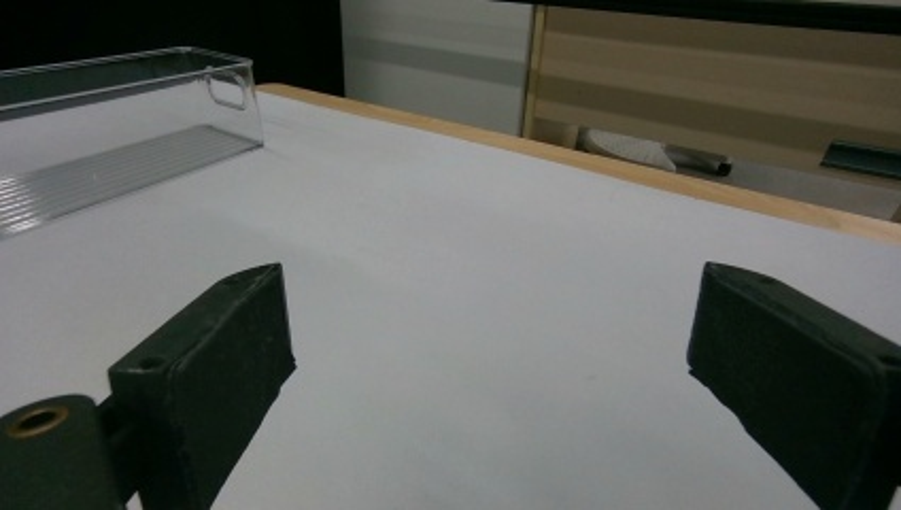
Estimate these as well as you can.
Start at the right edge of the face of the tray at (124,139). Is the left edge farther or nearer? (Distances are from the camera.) nearer
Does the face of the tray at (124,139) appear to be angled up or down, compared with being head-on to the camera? down
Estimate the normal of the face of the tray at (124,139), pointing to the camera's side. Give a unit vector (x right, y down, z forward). (0.83, 0.38, -0.41)
